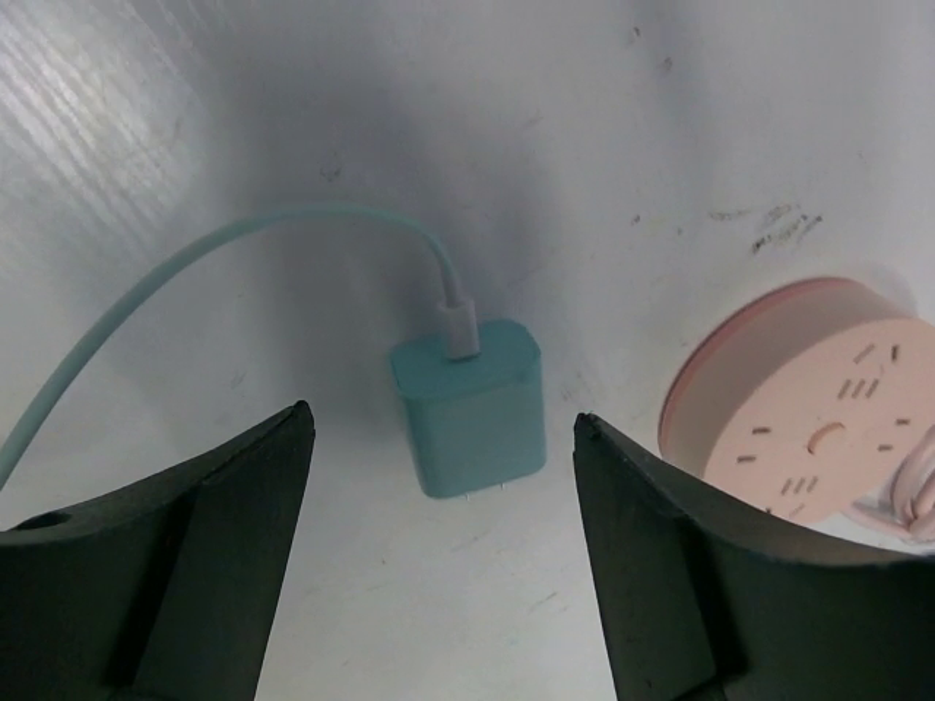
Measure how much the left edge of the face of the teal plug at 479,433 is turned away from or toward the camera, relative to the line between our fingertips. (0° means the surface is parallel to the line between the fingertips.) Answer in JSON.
{"direction": "toward", "degrees": 14}
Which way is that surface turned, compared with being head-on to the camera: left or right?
Right
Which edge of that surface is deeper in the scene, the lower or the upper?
Lower
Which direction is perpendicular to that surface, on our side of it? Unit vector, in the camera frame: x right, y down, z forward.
(0.23, 0.53, -0.82)
